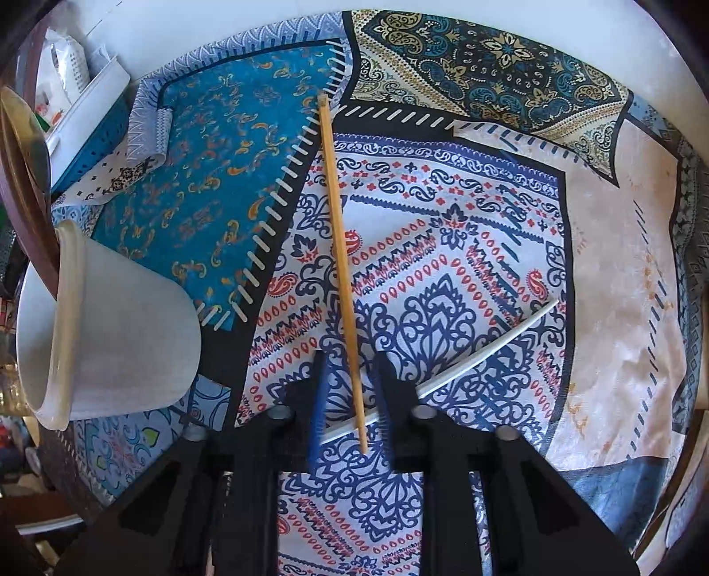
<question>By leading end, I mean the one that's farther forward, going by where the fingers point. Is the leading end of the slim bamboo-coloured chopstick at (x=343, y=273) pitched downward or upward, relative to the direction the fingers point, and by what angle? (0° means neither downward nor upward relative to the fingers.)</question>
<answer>Upward by 61°.</answer>
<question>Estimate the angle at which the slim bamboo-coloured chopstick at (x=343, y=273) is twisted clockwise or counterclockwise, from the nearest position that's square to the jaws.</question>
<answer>Counterclockwise by 8°.</answer>
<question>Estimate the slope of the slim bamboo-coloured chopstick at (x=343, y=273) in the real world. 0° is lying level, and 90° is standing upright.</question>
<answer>0°.</answer>
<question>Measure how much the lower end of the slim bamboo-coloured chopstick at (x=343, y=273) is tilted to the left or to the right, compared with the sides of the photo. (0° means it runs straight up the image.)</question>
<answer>To the right by 7°.</answer>
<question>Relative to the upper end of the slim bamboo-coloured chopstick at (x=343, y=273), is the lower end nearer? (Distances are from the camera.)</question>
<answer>Yes.</answer>
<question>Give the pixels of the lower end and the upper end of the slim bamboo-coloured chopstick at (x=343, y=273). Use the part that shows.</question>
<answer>(x=364, y=453) and (x=322, y=93)</answer>
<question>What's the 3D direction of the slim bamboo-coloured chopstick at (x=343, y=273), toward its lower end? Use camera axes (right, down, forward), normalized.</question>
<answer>x=0.12, y=0.96, z=-0.25</answer>
